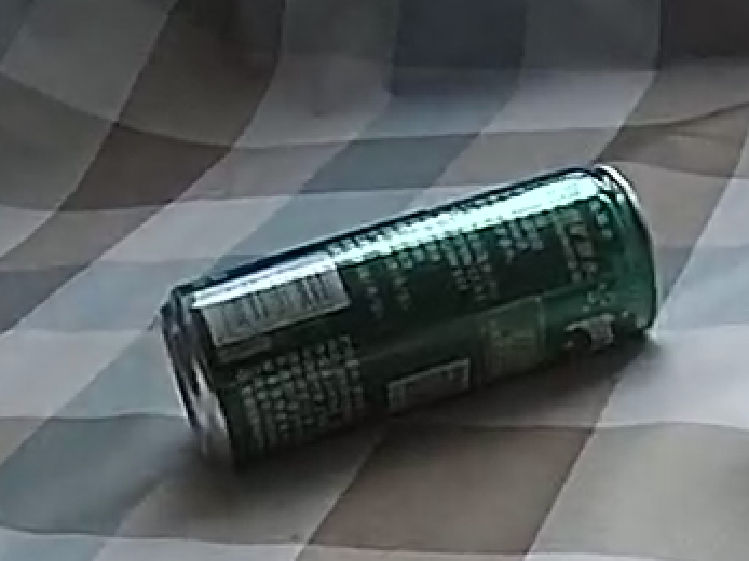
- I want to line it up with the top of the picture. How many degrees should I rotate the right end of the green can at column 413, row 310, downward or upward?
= Turn it 17 degrees down.
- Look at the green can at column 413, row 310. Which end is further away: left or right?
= Right.
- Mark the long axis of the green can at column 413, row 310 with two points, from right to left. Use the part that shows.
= column 650, row 239 and column 177, row 386
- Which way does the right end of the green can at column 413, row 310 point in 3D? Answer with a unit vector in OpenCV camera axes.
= [0.94, -0.29, 0.19]
